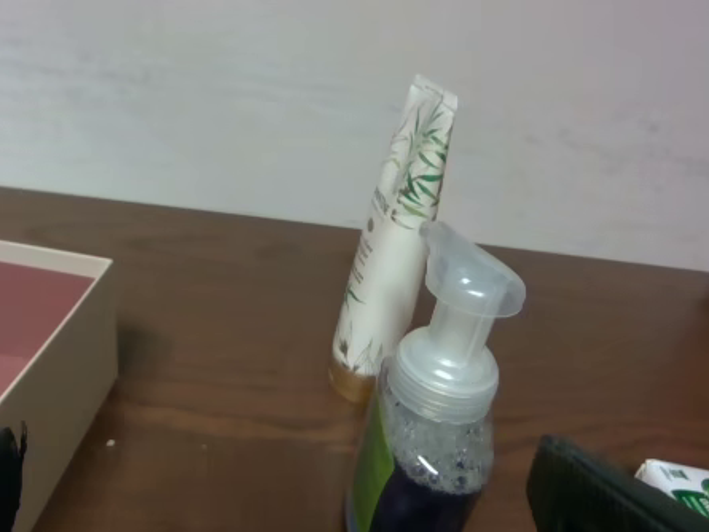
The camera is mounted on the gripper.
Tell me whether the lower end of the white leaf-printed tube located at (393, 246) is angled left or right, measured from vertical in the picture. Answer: Left
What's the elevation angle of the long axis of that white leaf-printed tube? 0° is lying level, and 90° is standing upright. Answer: 86 deg
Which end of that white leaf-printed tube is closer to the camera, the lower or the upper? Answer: Upper
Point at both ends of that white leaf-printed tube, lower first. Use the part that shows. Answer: (347, 398) and (443, 81)
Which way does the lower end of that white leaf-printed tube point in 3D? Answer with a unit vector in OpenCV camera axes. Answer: [-0.23, 0.88, 0.41]
